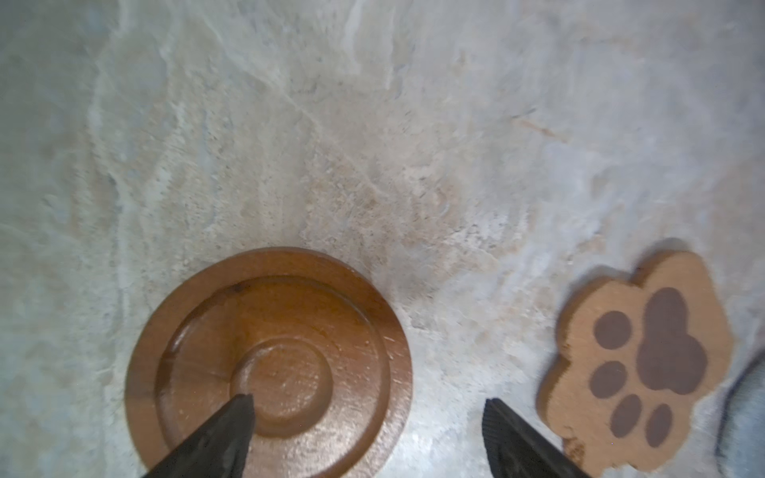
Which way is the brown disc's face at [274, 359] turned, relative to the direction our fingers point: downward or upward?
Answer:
Upward.
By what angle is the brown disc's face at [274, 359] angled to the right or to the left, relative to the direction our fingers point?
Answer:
To the right by 12 degrees.
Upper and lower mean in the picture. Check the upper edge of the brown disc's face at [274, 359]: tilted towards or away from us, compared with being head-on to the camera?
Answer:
Towards us.
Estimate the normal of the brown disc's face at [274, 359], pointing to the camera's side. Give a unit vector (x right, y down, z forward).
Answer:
x=0.23, y=0.14, z=-0.96
